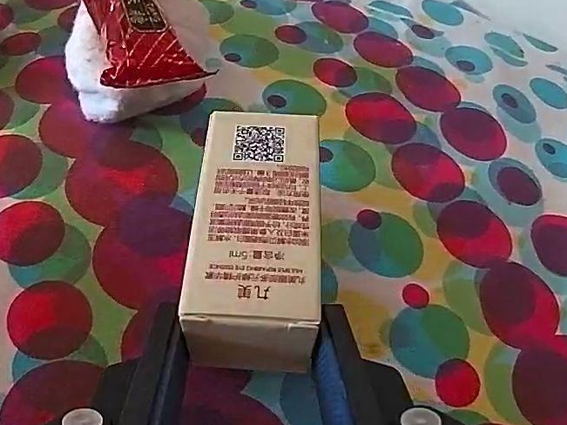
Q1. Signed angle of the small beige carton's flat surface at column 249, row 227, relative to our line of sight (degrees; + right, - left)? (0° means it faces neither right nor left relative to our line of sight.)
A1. 1

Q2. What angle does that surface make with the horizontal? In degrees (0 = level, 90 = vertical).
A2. 7 deg

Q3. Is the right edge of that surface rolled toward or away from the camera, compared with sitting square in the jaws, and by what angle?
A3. 0 deg

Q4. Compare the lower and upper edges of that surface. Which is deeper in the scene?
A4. the upper edge

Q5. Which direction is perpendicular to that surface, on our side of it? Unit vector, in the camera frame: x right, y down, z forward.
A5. x=0.06, y=-0.58, z=-0.81

